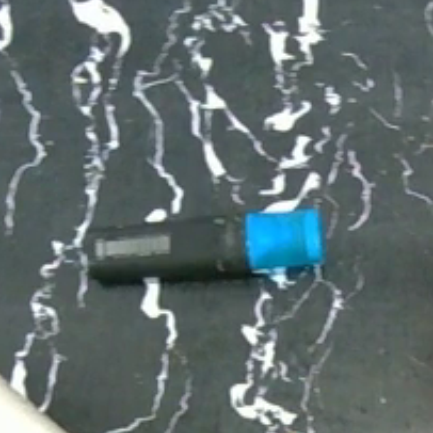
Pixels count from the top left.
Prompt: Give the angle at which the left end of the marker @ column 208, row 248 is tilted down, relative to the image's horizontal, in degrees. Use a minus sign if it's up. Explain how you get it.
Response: Ends: left column 87, row 261; right column 322, row 236
Result: 6

